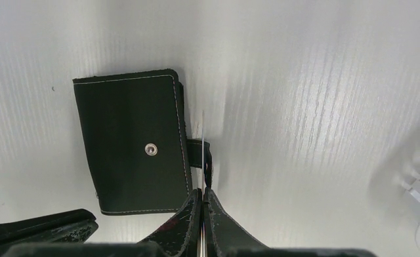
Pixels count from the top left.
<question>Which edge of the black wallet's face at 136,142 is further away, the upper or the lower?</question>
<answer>lower</answer>
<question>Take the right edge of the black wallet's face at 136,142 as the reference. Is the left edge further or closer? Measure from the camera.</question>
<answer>further</answer>
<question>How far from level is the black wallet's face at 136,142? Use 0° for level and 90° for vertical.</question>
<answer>1°</answer>
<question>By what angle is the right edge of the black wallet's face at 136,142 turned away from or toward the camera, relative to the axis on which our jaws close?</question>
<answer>toward by 7°</answer>
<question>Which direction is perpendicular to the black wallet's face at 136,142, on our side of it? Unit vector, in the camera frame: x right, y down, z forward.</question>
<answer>[-0.11, 0.25, -0.96]</answer>
